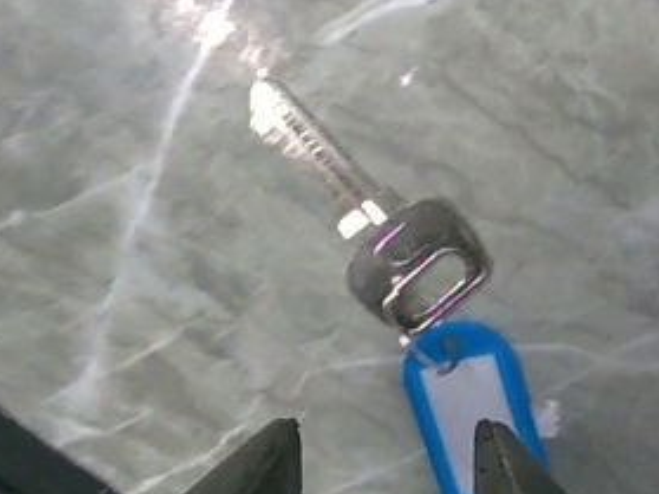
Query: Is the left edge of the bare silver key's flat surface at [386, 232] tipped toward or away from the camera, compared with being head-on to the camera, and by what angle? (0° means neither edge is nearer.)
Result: 9° away from the camera
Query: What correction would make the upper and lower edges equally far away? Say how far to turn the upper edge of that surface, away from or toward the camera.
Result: Turn it 16° away from the camera
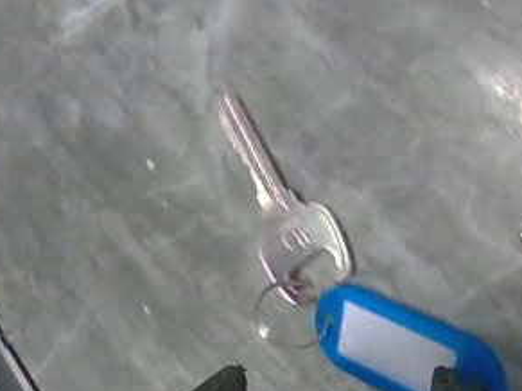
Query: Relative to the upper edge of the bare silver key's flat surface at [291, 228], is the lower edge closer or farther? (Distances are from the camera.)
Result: Farther
